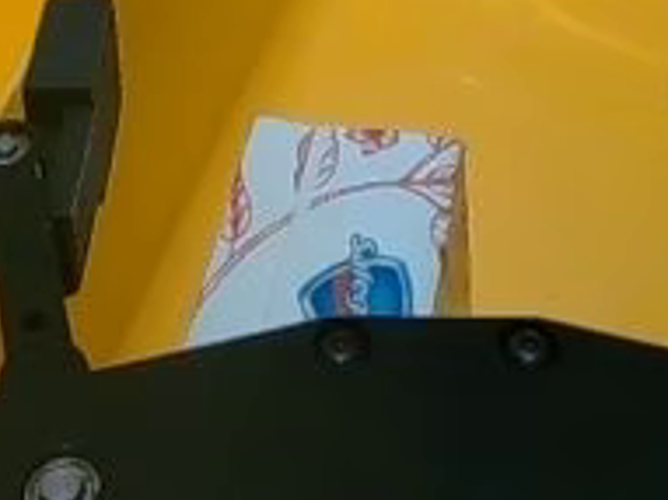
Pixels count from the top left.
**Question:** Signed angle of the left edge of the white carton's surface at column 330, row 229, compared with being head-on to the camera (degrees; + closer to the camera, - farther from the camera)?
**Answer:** 0

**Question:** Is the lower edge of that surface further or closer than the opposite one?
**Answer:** closer

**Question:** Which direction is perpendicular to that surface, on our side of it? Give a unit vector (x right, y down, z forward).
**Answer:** [0.00, -0.45, -0.90]

